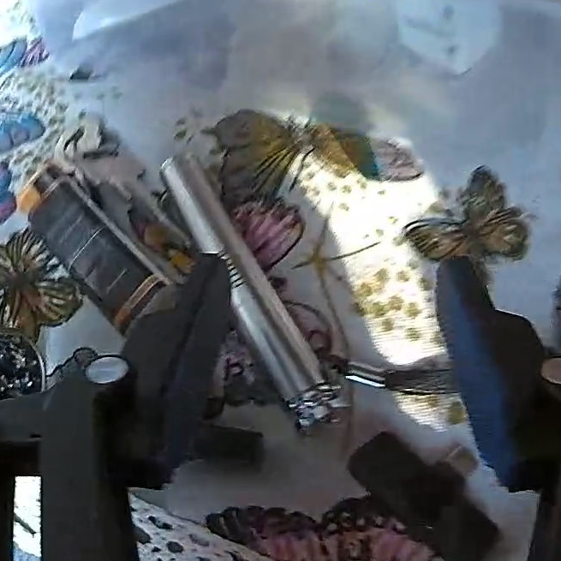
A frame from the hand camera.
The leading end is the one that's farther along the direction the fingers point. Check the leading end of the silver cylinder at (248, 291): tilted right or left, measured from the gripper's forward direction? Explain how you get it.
Ends: upper (176, 155); lower (327, 421)
Axis, lower to upper (right, down, forward): (-0.46, -0.77, 0.45)
Fingers: (0.09, -0.49, 0.86)
Result: left
